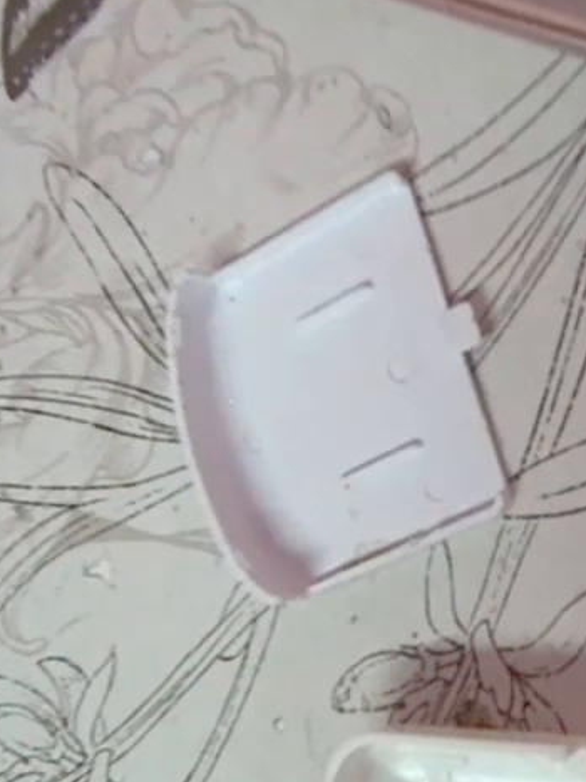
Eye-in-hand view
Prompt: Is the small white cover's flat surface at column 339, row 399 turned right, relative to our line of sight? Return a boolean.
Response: false

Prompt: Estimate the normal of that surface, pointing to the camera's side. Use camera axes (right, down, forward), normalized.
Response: [-0.56, -0.07, -0.82]

